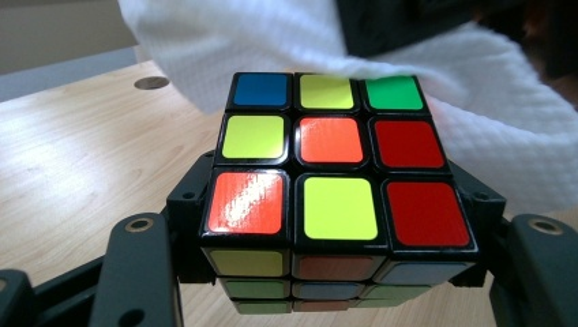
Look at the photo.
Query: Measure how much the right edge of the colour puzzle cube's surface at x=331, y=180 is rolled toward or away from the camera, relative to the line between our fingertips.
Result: 1° away.
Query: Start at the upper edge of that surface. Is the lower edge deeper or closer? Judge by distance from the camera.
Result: Closer.
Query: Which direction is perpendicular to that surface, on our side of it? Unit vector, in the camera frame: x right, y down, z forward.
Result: (0.01, -0.56, -0.83)
